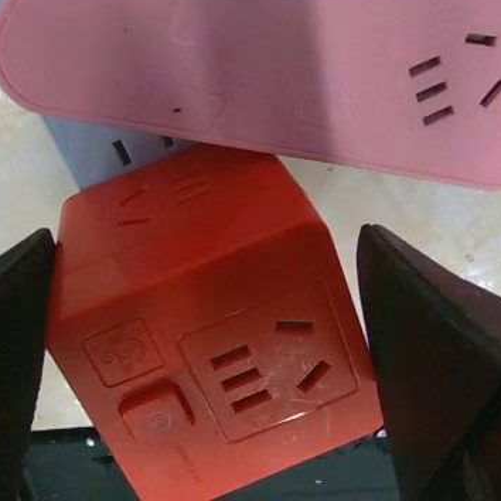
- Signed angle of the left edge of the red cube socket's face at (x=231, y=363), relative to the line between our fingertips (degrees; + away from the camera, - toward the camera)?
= -9
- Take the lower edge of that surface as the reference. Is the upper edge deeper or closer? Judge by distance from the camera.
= closer
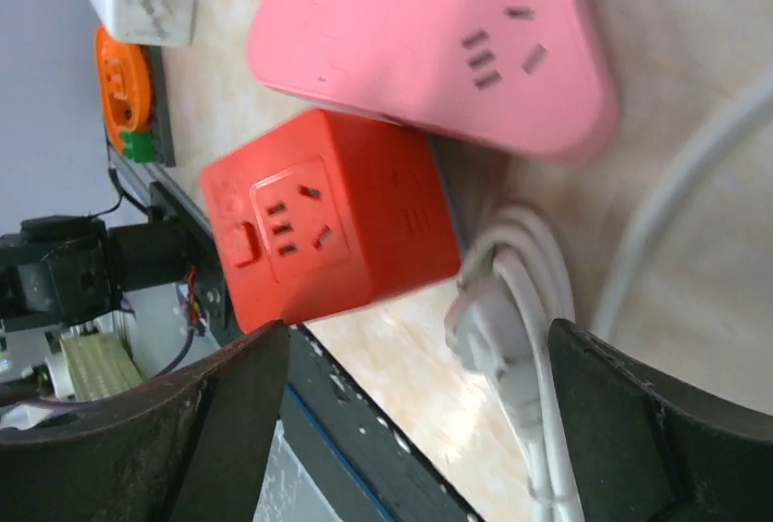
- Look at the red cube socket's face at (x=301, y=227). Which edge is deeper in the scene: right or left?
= the left edge
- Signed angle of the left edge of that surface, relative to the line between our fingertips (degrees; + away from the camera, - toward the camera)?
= 26
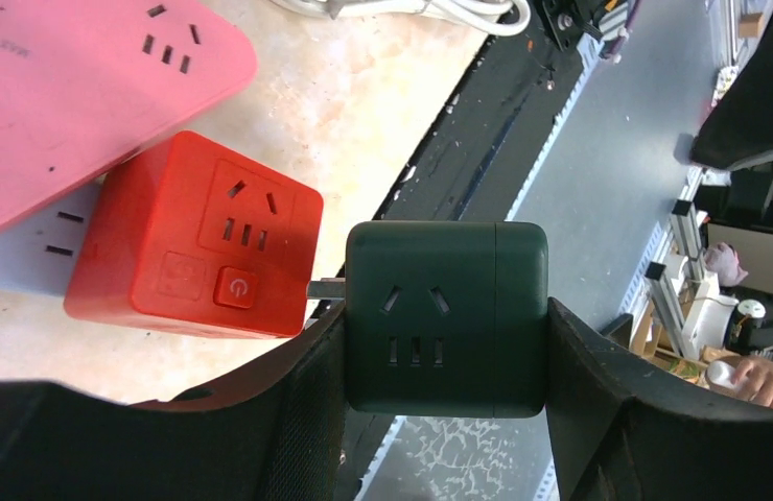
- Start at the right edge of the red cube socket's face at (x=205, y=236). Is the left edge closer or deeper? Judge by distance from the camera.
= closer
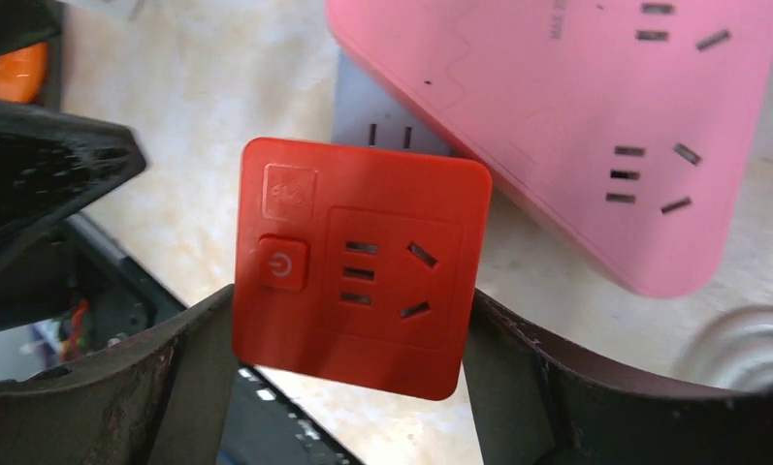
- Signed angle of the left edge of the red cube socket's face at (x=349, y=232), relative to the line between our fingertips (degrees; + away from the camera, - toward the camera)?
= 11
